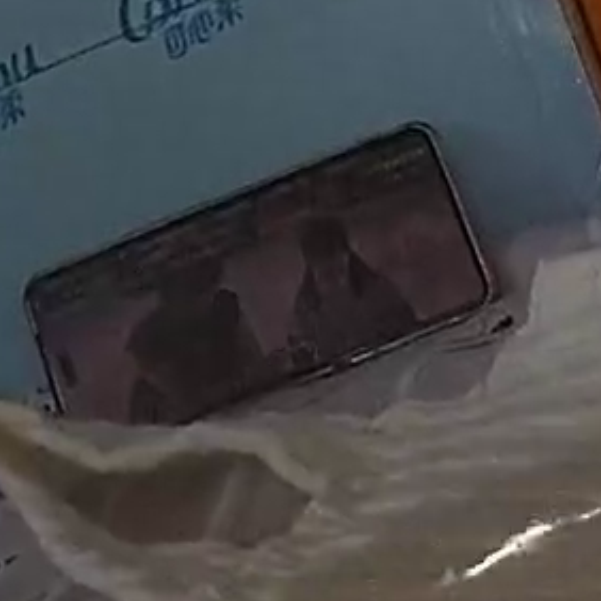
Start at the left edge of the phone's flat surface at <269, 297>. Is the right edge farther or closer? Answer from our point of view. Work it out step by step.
Normal (right, down, forward): (-0.21, -0.23, -0.95)
Result: Closer.
